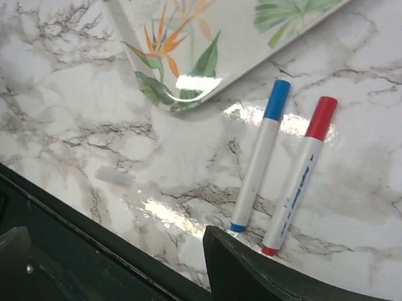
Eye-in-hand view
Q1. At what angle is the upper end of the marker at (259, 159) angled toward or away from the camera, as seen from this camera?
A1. Away from the camera by 3 deg

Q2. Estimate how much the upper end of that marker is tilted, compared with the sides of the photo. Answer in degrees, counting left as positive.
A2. -18

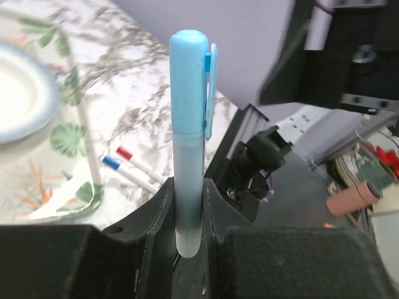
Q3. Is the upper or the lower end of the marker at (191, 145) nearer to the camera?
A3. The upper end

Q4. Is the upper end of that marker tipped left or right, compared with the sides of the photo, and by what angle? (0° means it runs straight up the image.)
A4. Right by 2 deg

